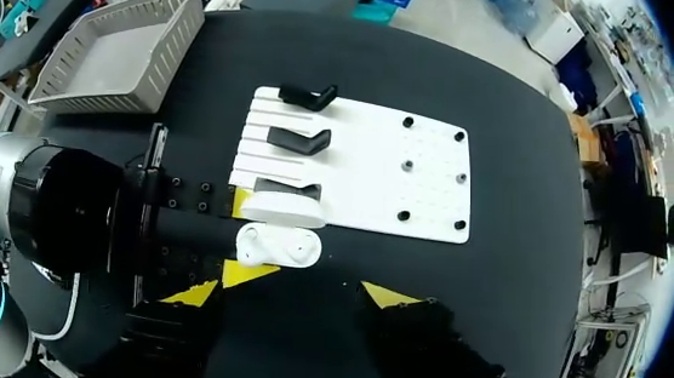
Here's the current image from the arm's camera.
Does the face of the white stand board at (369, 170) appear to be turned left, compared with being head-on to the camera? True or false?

False.

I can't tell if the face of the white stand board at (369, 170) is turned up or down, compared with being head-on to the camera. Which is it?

Up.

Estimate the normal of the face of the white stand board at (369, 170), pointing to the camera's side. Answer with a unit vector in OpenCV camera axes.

(0.13, -0.23, -0.96)

